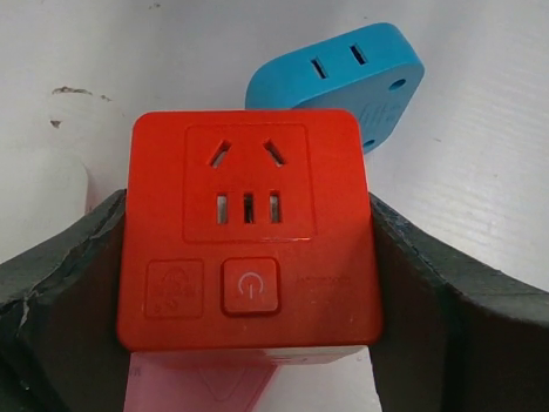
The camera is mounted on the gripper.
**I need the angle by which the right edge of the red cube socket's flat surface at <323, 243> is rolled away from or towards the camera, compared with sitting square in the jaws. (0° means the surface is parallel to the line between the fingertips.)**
away by 2 deg

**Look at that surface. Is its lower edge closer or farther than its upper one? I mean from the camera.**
closer

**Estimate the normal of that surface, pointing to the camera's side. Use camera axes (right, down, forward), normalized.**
x=0.06, y=-0.35, z=-0.94

